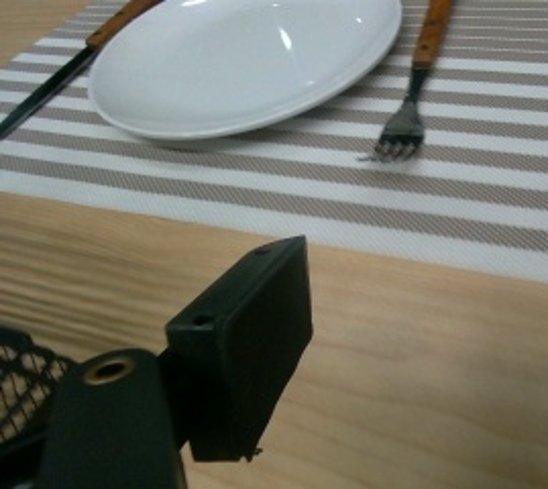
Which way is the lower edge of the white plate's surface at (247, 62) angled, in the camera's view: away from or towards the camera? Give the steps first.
Normal (right, down, forward): (-0.37, -0.58, -0.73)
Result: towards

